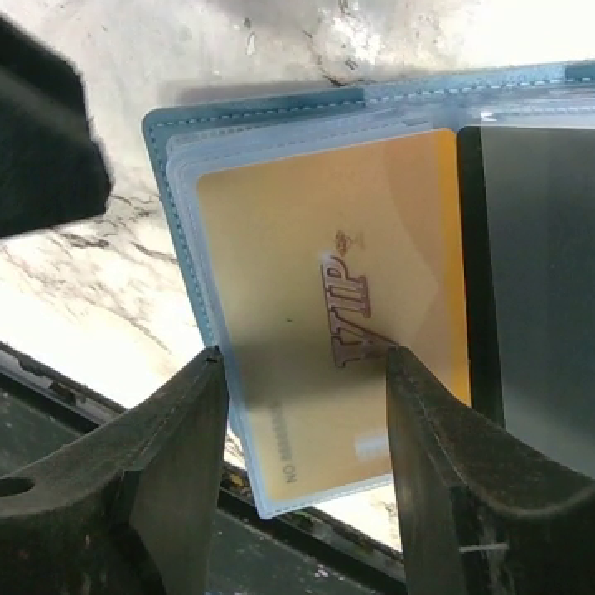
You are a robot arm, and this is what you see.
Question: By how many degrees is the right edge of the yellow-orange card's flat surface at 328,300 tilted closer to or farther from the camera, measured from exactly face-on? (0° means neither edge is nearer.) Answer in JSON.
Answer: {"direction": "farther", "degrees": 12}

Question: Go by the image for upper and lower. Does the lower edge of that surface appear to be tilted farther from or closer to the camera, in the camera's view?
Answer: farther

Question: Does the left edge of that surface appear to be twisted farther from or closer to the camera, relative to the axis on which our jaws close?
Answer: closer

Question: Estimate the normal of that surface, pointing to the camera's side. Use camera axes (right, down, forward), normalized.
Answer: x=0.15, y=0.43, z=-0.89

